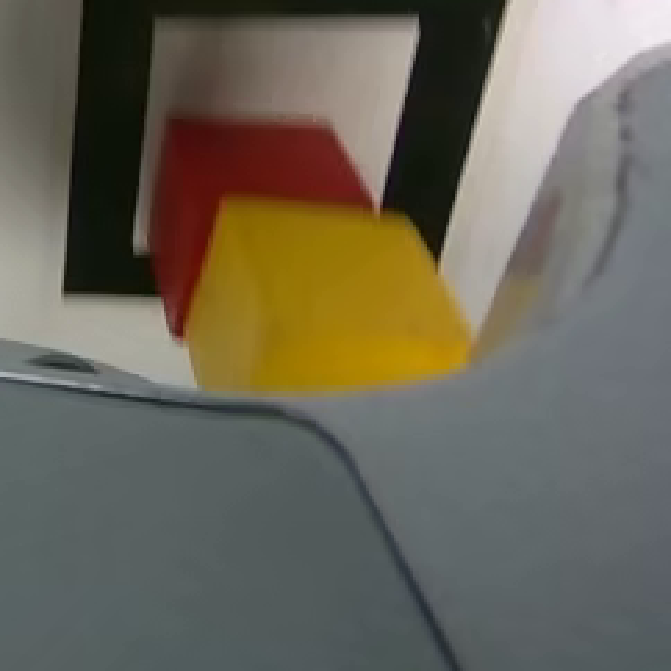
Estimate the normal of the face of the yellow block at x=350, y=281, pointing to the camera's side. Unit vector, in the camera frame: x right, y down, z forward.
x=0.22, y=-0.71, z=-0.66
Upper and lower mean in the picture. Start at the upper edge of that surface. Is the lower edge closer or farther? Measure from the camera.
Closer.
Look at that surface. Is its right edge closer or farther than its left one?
Farther.
